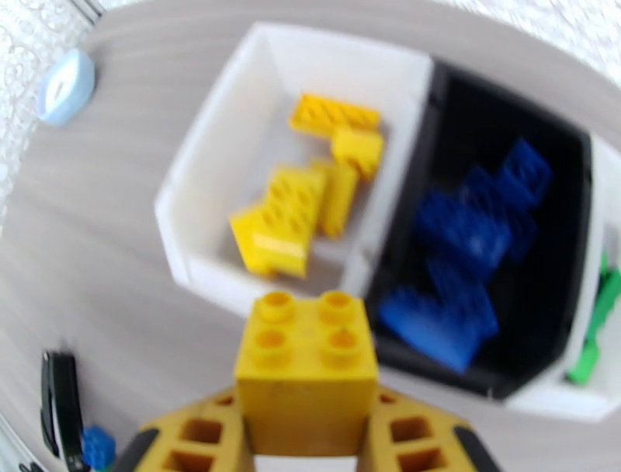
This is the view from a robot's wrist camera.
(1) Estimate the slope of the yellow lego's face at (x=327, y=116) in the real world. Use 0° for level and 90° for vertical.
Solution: 3°
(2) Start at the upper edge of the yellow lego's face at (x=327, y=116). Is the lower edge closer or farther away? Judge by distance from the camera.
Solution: closer
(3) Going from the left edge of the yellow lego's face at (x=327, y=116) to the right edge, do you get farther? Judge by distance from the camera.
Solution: nope
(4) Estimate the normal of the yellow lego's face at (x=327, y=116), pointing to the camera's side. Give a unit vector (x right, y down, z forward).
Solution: x=-0.18, y=-0.22, z=-0.96
